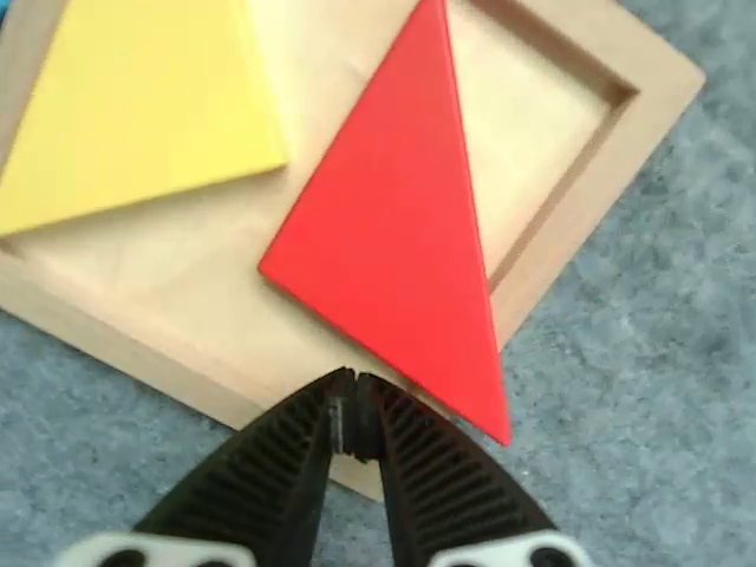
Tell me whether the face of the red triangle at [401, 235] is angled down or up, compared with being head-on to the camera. Down
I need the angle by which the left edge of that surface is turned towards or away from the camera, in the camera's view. 2 deg away
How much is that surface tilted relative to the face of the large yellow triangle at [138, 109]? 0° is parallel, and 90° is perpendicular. 2 deg
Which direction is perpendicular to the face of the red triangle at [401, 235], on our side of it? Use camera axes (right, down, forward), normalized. x=-0.07, y=0.30, z=-0.95
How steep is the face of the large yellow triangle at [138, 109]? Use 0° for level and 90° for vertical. 2 deg
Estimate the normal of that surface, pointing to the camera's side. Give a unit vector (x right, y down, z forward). x=-0.05, y=0.30, z=-0.95
